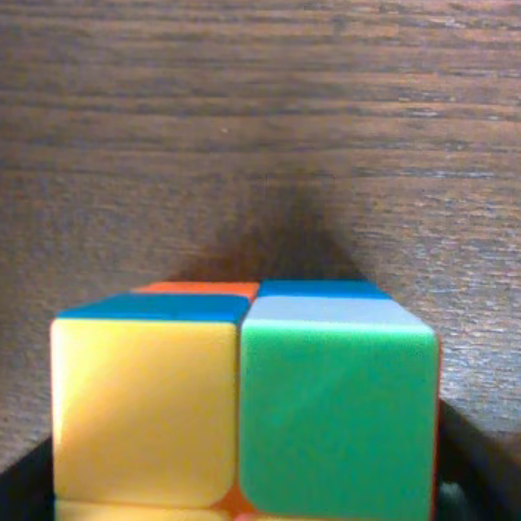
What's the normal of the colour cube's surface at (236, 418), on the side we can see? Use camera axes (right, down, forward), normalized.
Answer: (-0.05, 0.06, -1.00)
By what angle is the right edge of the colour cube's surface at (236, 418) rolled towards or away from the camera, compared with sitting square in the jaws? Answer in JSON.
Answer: {"direction": "towards", "degrees": 3}
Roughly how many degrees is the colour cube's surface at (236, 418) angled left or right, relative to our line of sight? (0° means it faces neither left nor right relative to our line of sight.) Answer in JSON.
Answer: {"direction": "left", "degrees": 6}
